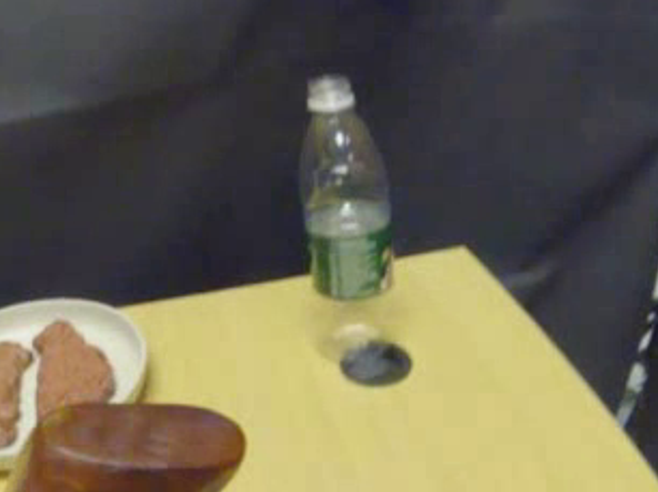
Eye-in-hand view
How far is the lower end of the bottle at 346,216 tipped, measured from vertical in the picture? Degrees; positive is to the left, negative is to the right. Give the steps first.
Ends: lower 350,357; upper 331,75
Result: -4
